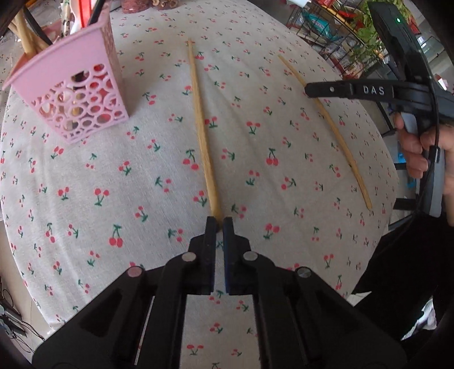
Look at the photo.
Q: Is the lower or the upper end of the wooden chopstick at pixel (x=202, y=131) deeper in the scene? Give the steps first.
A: Ends: upper (x=189, y=38); lower (x=217, y=225)
Axis, lower to upper (right, down, forward): (-0.18, -0.97, 0.18)
Result: The upper end
